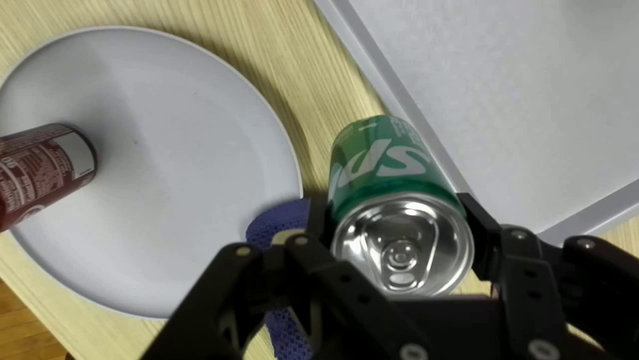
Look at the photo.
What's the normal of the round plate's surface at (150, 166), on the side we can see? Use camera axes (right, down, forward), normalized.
(-0.01, 0.38, -0.93)
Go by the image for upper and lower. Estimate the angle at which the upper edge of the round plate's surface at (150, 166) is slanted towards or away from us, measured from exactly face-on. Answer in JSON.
{"direction": "towards", "degrees": 22}
